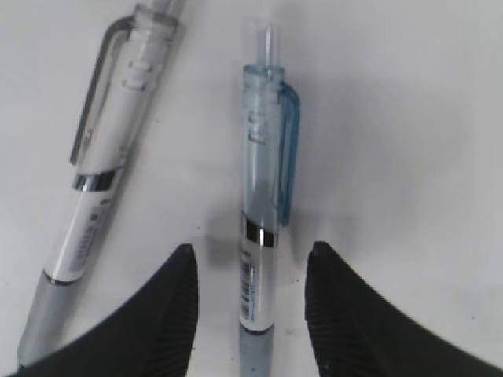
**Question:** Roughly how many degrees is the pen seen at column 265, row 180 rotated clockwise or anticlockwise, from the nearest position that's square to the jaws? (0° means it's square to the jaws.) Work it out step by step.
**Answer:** Ends: upper column 274, row 23; lower column 257, row 340
Axis, lower to upper (right, down, forward): [0.04, -0.93, -0.37]
Fingers: [-0.02, -0.45, 0.89]
Result: clockwise by 2°

